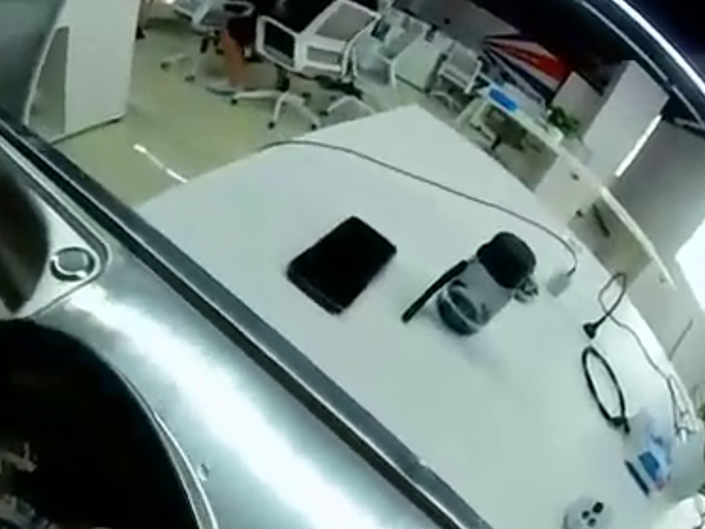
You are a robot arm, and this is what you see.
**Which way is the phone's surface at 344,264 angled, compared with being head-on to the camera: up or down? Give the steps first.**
Normal (right, down, forward): (0.45, -0.66, -0.60)
Result: up

